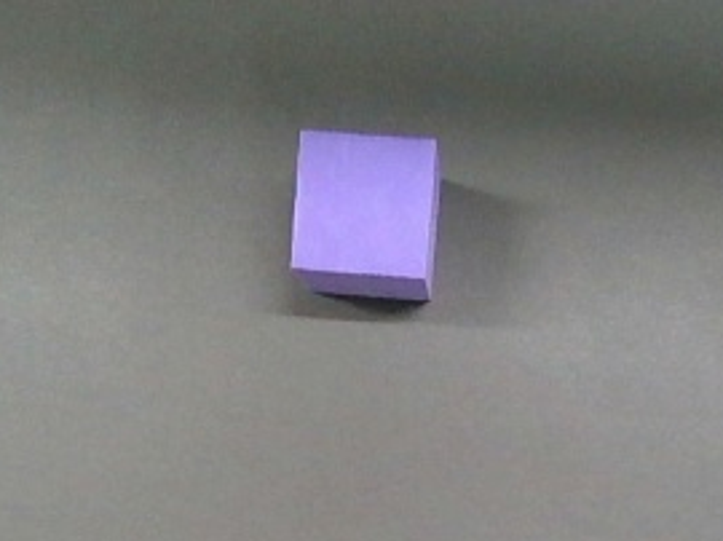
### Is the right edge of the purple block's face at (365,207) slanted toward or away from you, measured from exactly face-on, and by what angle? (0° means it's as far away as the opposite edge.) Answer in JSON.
{"direction": "toward", "degrees": 3}

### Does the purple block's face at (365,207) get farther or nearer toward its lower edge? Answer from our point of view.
Nearer.

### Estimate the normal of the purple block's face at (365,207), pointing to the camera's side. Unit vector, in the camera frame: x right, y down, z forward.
[-0.05, -0.22, -0.97]

